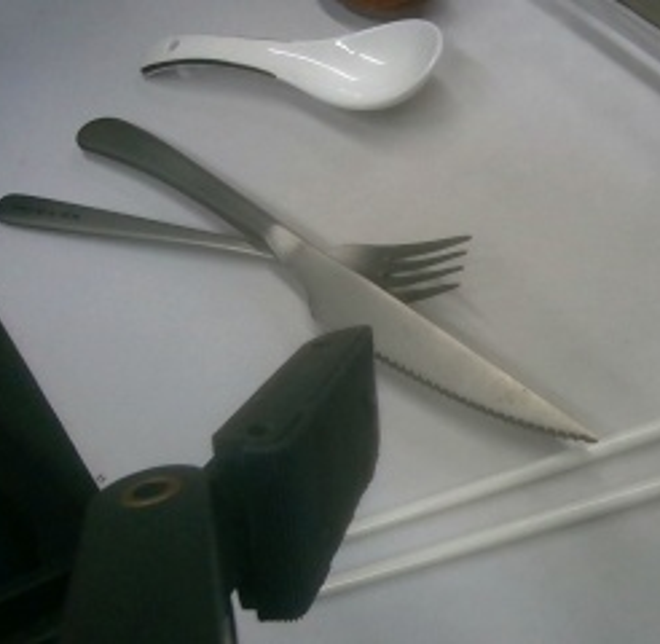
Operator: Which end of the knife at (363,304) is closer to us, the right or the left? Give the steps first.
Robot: Ends: left (95,112); right (582,460)
Axis, right to left (right, down, forward): x=-0.68, y=-0.53, z=0.51
Result: Right
